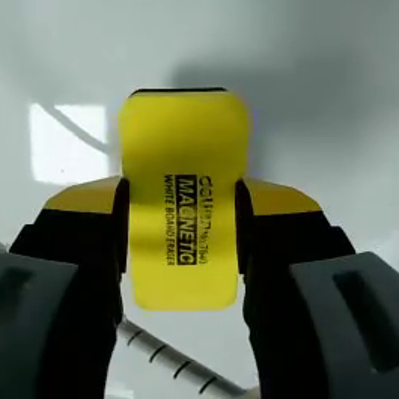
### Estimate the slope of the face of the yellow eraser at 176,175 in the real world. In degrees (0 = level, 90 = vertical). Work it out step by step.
Normal (right, down, forward): x=0.08, y=0.29, z=-0.95
Up: x=0.04, y=0.39, z=-0.92
Result: 7°

